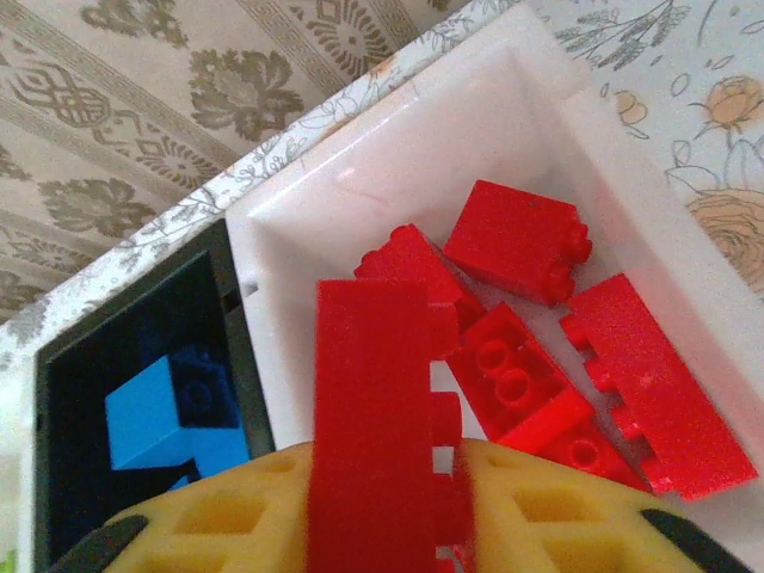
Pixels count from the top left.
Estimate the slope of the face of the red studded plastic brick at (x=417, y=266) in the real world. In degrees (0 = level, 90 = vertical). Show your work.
Normal (right, down, forward): [-0.39, -0.30, -0.87]
Up: [-0.47, -0.26, -0.84]
Result: 6 degrees
